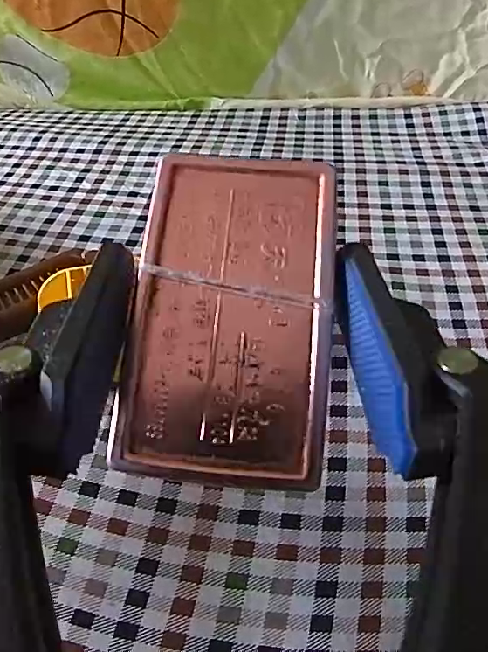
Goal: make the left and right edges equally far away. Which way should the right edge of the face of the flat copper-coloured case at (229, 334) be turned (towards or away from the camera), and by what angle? turn it 2 degrees away from the camera
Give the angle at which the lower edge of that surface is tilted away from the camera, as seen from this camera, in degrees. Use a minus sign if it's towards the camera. -13
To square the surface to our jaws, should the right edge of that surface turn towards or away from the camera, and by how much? turn it 2 degrees away from the camera
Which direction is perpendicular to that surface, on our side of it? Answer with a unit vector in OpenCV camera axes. [-0.01, -0.25, -0.97]
